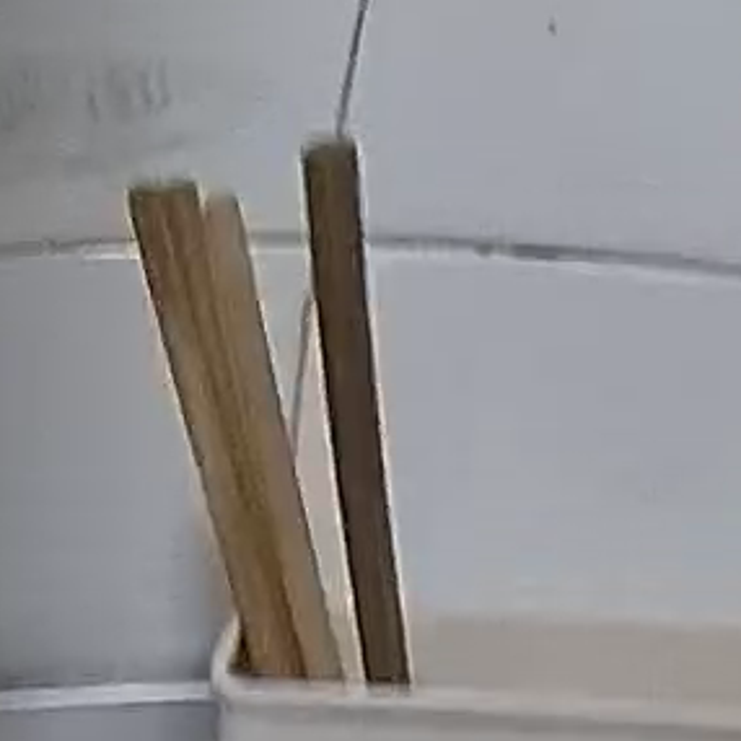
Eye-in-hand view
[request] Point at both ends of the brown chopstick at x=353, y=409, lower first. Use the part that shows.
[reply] x=389, y=688 and x=326, y=134
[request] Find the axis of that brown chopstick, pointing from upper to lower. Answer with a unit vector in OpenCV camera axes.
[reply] (0.12, 0.90, 0.42)
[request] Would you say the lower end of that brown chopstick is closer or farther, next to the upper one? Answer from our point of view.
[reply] farther
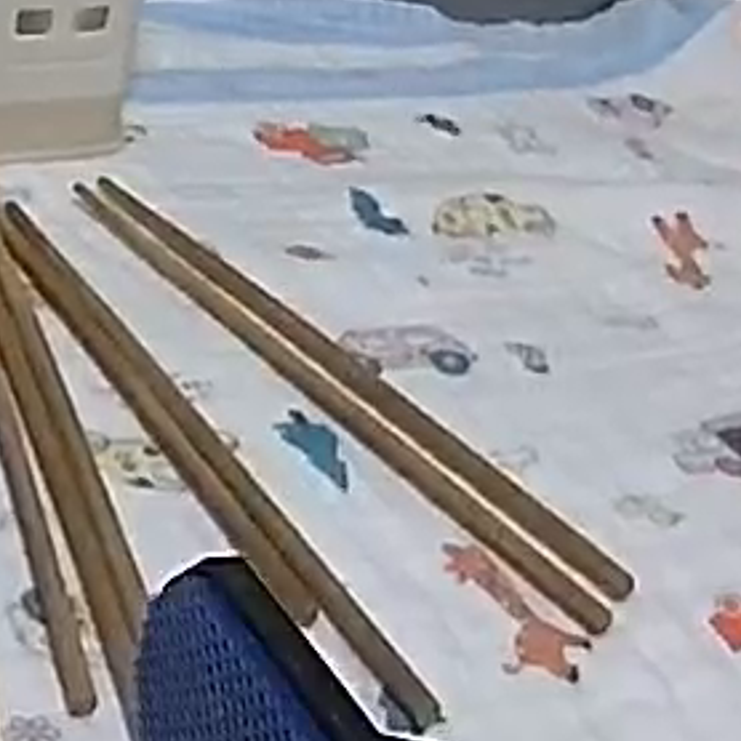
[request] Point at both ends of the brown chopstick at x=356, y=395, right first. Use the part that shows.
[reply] x=619, y=610 and x=83, y=185
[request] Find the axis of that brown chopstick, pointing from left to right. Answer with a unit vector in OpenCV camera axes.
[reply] (0.72, 0.53, -0.45)
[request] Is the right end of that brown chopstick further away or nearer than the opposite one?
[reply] nearer
